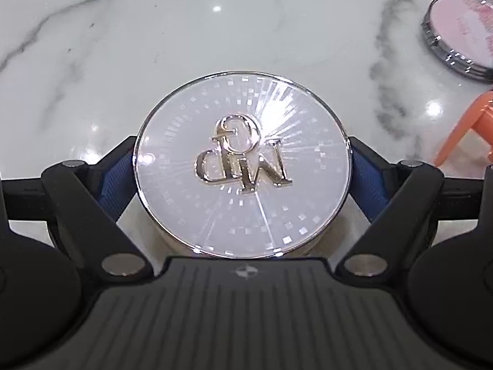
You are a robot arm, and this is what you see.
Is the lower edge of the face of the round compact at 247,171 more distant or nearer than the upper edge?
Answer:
nearer
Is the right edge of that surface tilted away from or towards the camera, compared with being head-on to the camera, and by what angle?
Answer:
0°
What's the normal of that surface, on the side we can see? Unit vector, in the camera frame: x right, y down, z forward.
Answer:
(0.00, -0.37, -0.93)
